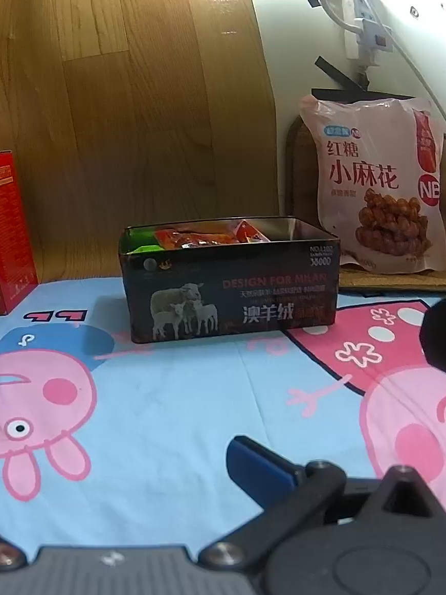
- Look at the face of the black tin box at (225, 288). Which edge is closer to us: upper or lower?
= the upper edge
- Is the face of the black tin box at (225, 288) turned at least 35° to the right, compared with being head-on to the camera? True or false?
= false
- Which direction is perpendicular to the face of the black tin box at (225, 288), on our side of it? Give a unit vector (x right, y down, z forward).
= (0.21, 0.37, -0.91)
